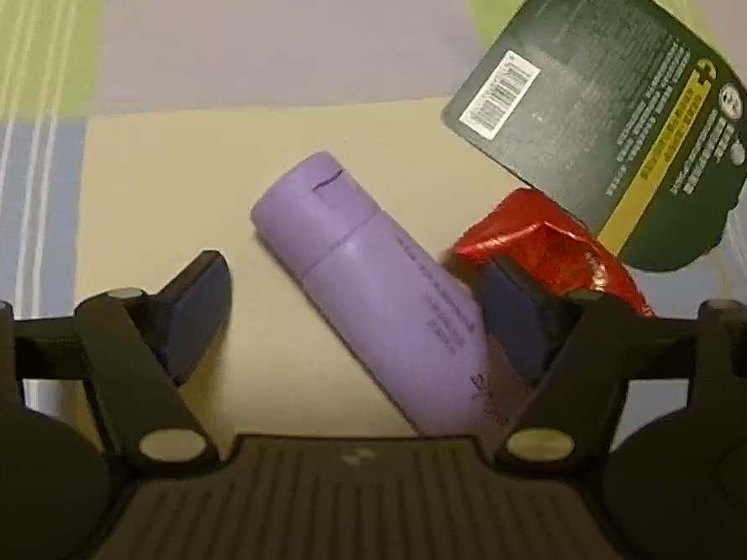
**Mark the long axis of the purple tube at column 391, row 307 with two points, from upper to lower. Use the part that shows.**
column 284, row 175 and column 501, row 436

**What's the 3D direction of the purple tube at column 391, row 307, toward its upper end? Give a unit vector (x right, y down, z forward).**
x=-0.63, y=-0.78, z=-0.03

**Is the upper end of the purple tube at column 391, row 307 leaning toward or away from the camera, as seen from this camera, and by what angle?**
5 deg toward.

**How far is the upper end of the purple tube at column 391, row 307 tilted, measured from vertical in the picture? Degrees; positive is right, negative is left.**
-40

